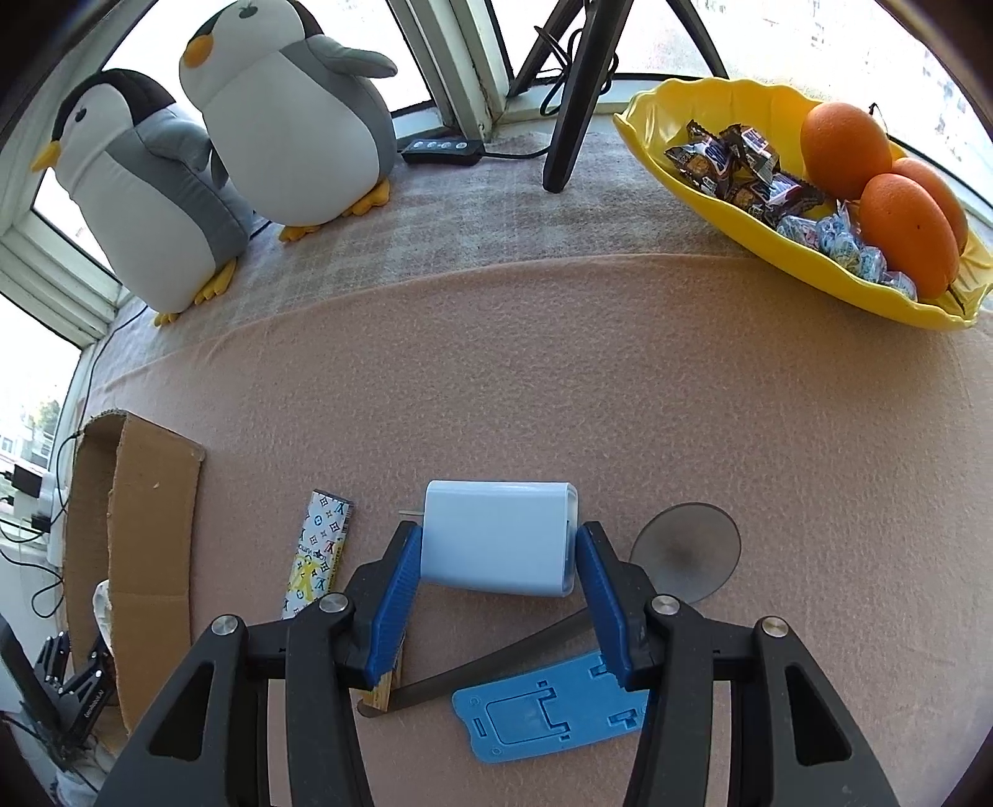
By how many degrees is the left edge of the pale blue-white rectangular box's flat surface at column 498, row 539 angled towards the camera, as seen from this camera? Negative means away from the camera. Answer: -14
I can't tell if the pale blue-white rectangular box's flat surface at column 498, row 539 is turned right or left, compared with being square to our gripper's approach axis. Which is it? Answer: Left.
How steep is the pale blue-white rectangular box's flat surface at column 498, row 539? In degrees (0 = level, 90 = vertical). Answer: 4°.
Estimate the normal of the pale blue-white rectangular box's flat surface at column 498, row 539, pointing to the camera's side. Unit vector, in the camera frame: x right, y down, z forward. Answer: (-0.24, -0.31, -0.92)
